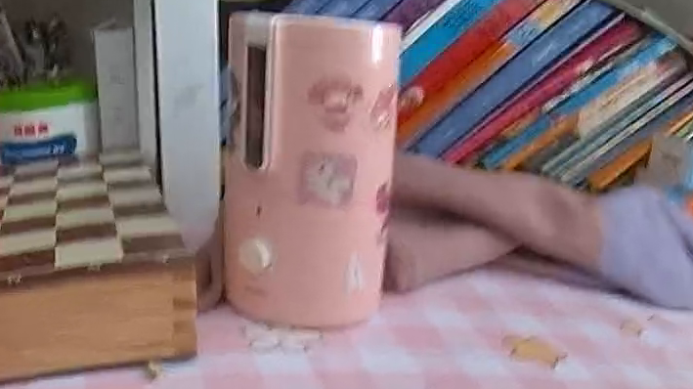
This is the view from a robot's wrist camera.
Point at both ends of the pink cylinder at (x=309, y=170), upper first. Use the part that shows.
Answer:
(x=320, y=16) and (x=295, y=326)
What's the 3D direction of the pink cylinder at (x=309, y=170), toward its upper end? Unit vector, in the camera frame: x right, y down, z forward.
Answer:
x=0.12, y=-0.96, z=-0.25
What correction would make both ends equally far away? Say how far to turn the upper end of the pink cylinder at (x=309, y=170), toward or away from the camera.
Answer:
turn it 14 degrees away from the camera
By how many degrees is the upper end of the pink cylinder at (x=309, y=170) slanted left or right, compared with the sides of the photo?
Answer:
5 degrees right
